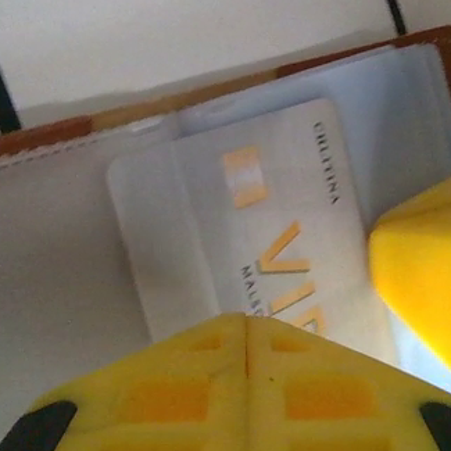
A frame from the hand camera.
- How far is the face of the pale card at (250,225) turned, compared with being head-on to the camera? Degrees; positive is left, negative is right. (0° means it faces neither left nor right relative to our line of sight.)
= -29
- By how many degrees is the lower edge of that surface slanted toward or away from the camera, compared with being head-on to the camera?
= away by 3 degrees
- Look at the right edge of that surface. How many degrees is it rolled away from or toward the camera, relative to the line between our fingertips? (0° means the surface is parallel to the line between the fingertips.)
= away by 27 degrees
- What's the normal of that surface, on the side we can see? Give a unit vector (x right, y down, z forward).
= x=0.44, y=0.05, z=-0.90
